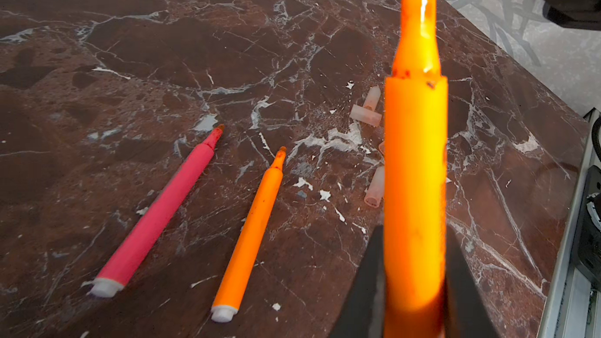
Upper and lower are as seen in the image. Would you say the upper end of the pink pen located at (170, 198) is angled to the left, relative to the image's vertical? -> No
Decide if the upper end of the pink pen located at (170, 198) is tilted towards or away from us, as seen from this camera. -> Away from us
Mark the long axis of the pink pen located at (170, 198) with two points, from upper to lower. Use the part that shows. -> (222, 125) and (99, 296)
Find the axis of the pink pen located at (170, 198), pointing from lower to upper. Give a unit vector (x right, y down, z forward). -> (0.29, -0.80, 0.52)
